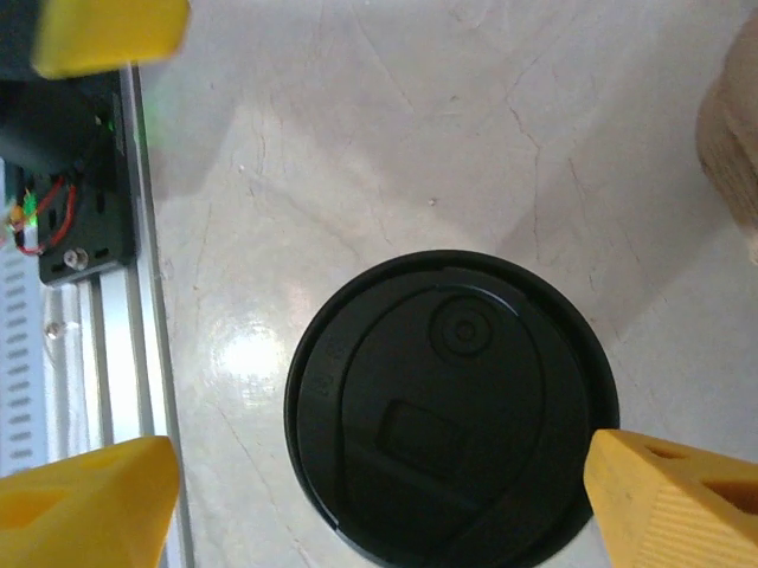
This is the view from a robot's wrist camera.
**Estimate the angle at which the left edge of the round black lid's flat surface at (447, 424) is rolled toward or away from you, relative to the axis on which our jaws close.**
Away from me by 9°

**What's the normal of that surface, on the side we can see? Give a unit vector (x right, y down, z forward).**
x=-0.15, y=-0.23, z=-0.96

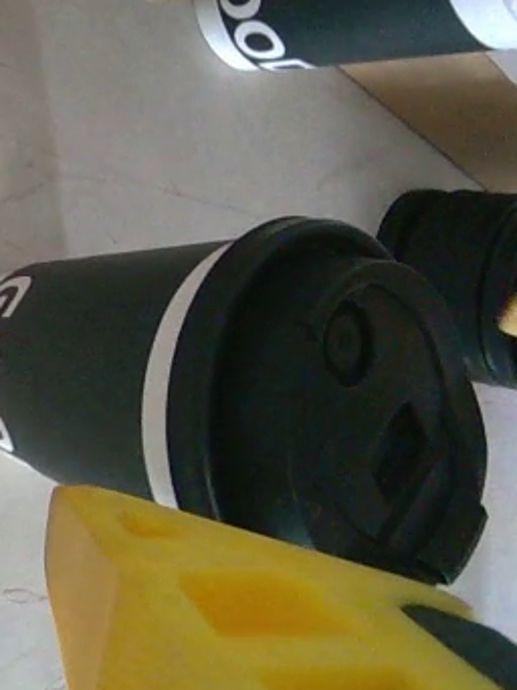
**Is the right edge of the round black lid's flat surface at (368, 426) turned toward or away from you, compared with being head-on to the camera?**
Away from me

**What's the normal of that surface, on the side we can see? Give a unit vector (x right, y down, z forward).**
x=0.80, y=0.04, z=-0.60

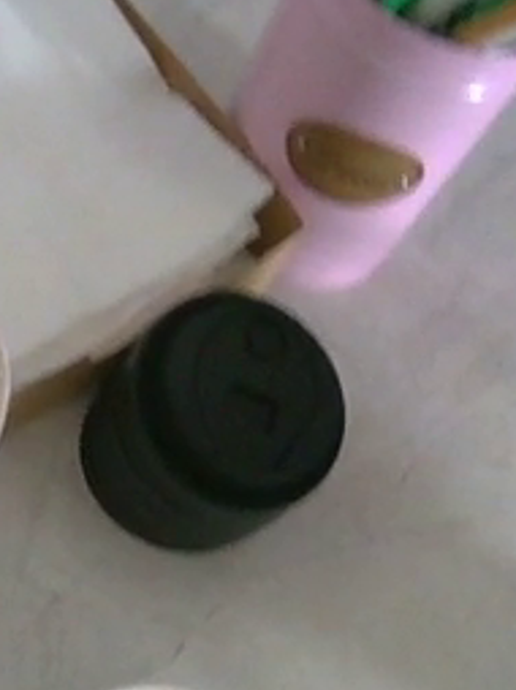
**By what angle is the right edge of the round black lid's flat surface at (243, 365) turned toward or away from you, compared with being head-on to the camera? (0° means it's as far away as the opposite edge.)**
Away from me by 27°

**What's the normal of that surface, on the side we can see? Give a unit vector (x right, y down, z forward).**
x=0.43, y=-0.38, z=-0.82

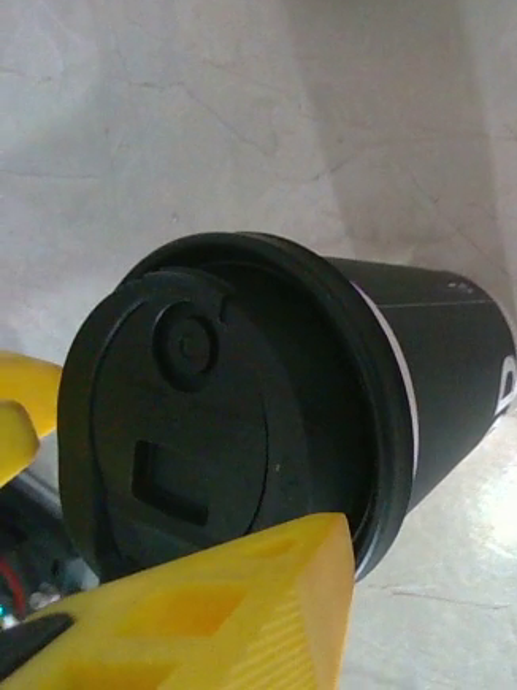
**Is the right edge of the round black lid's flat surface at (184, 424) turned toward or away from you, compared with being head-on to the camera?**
Toward me

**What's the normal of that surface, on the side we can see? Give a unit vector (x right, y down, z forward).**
x=-0.67, y=0.12, z=-0.73

